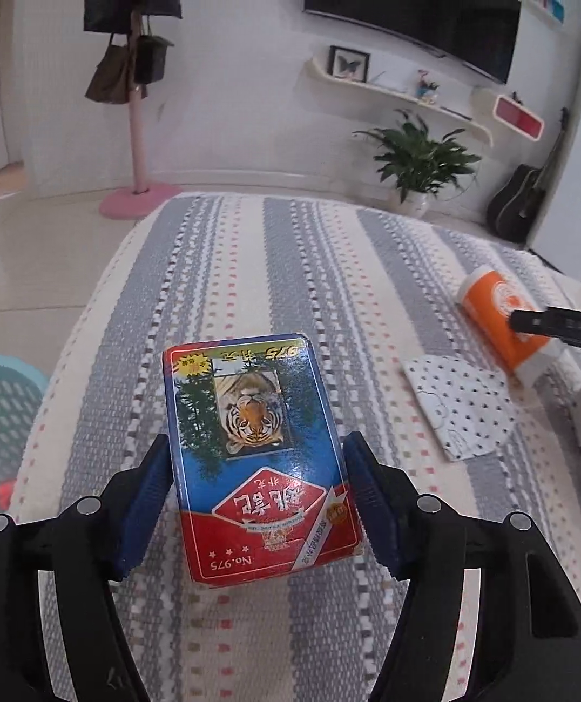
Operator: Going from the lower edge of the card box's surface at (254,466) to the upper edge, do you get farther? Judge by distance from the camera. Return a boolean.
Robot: True
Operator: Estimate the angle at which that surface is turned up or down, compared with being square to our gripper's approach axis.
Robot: Up by 43 deg.
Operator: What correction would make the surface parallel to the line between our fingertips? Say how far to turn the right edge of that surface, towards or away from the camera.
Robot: Turn it towards the camera by 6 deg.
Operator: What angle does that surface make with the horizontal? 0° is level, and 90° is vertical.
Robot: 13 deg.
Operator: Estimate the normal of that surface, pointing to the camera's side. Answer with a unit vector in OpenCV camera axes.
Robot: [0.19, -0.48, -0.86]
